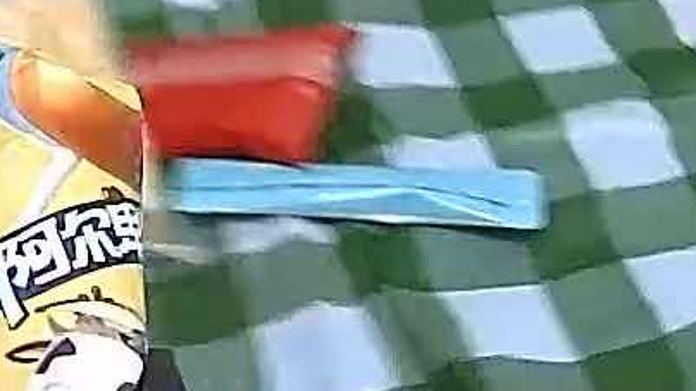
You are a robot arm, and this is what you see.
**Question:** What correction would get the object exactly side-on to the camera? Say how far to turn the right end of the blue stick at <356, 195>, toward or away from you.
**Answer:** turn it toward me by 4°

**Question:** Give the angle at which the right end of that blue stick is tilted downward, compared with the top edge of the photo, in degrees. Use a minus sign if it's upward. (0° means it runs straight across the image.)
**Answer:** 3

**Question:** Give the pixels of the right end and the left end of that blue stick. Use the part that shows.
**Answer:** <549, 202> and <162, 185>

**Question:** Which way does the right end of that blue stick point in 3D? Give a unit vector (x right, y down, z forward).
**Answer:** x=1.00, y=0.05, z=0.06

